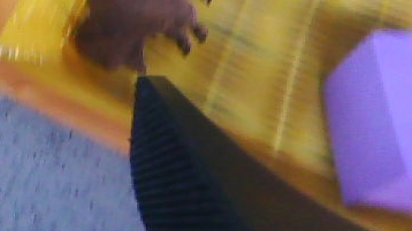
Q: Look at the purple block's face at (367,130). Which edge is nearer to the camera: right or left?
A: Right.
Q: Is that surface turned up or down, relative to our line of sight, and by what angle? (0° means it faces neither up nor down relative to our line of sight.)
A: Up by 2°.
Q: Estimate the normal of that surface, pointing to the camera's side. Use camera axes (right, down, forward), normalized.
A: [-0.97, -0.04, -0.23]
